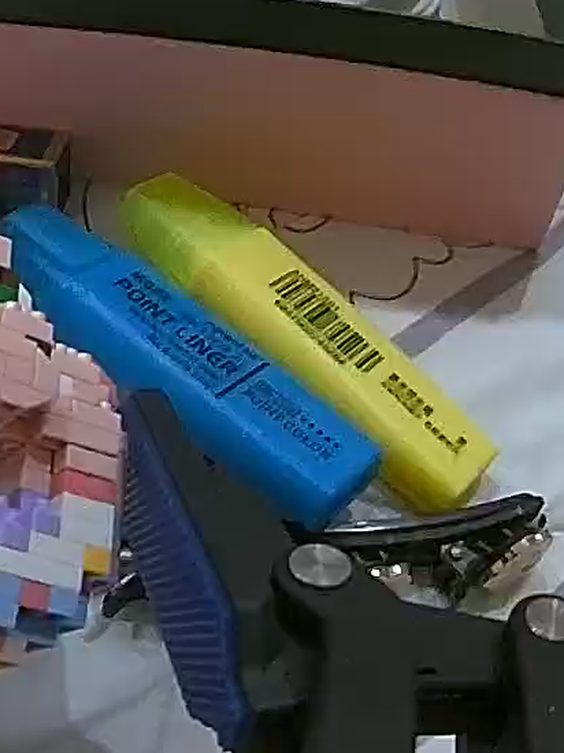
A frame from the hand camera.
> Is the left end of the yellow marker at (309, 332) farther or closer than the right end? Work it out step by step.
Ends: left (132, 181); right (478, 486)
Axis, right to left (right, down, forward): x=-0.71, y=-0.65, z=0.28
Result: Farther.
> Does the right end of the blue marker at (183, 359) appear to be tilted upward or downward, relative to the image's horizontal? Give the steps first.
Ends: right (354, 501); left (8, 216)
Result: Downward.
